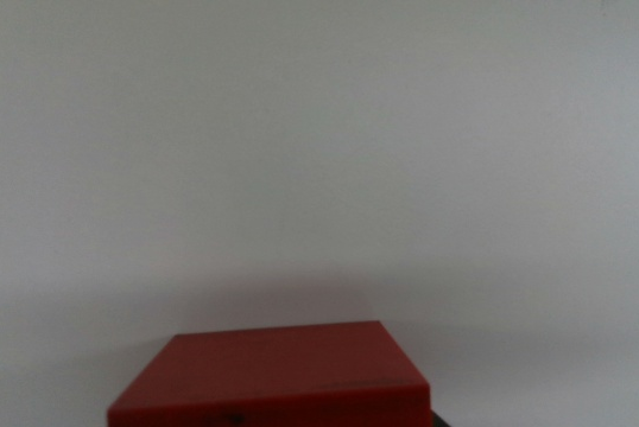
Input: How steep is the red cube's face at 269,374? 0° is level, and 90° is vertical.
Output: 88°
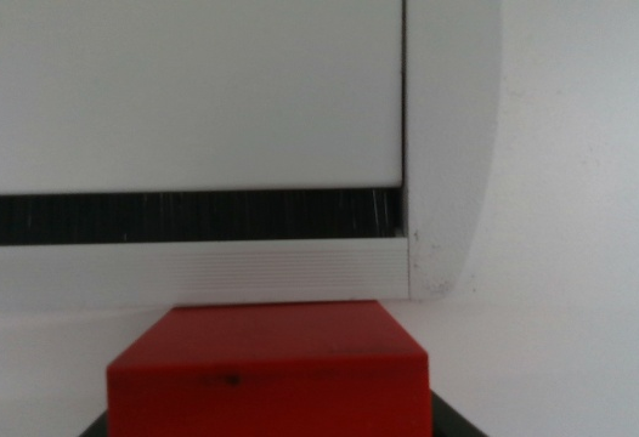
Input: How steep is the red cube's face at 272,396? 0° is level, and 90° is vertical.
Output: 8°
